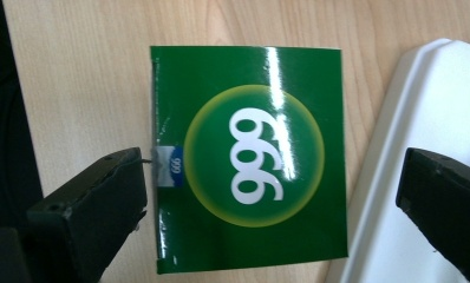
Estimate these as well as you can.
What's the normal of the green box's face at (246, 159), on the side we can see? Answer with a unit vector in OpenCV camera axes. (0.05, 0.00, -1.00)
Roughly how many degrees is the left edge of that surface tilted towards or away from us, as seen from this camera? 5° towards
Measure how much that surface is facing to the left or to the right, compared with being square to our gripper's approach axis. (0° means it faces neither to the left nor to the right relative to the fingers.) 6° right
